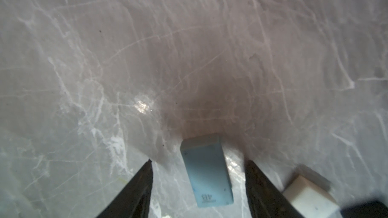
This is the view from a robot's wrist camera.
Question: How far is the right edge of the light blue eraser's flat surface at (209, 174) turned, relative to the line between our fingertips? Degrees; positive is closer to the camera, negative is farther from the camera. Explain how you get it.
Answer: Normal (right, down, forward): x=-0.14, y=0.37, z=-0.92
Line between the fingertips: x=1.00, y=0.00, z=-0.04
Result: 6

